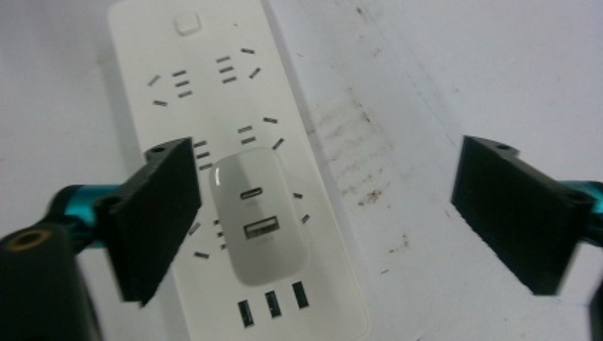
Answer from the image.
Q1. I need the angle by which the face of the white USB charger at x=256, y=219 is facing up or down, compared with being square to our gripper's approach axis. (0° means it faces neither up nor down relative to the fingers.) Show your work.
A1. Normal (right, down, forward): [-0.01, -0.15, -0.99]
Fingers: [-0.01, -0.31, 0.95]
Result: up by 27°

